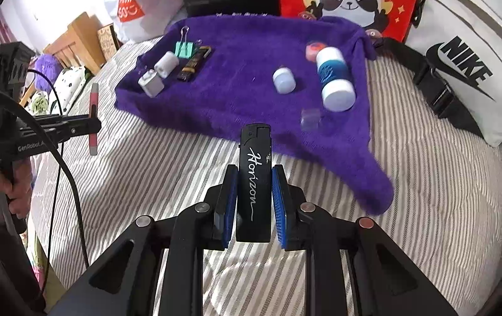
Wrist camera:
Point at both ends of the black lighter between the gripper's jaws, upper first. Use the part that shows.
column 255, row 123 and column 252, row 242
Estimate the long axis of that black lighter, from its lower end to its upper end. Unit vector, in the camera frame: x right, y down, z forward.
(0.03, -0.96, 0.29)
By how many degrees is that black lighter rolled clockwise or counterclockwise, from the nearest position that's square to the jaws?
2° clockwise
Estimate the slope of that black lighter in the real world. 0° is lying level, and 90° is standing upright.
7°
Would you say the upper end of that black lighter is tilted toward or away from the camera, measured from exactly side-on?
away
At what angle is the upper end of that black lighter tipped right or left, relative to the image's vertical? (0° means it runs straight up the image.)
1° right
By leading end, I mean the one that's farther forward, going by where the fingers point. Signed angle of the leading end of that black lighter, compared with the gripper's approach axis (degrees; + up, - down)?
48
